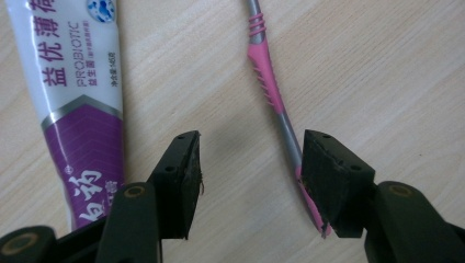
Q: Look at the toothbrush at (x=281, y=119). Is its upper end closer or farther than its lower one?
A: closer
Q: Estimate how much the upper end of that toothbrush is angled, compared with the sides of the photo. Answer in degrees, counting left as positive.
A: 18
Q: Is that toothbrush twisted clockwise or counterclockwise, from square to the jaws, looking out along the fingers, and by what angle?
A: 21 deg counterclockwise
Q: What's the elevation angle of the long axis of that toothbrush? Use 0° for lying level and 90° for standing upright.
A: 3 deg
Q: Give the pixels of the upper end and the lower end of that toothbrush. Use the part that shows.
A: (x=243, y=2) and (x=320, y=237)
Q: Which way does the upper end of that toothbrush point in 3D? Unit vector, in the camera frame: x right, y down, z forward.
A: [-0.35, -0.91, -0.23]
